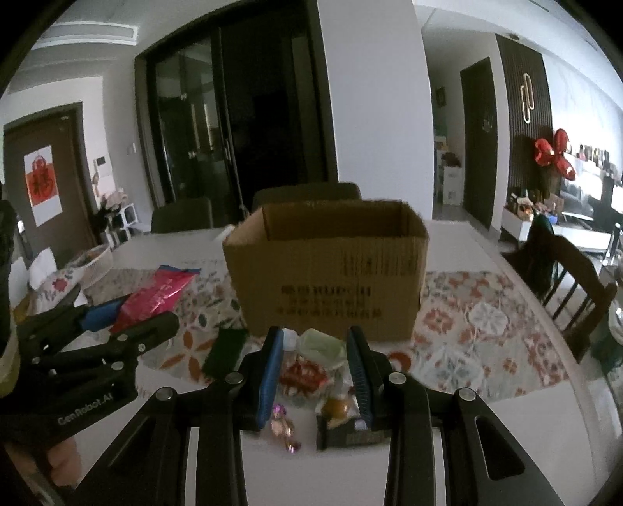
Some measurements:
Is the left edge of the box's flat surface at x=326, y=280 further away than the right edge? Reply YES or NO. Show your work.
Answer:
Normal (right, down, forward): [-0.18, 0.47, -0.86]
Result: YES
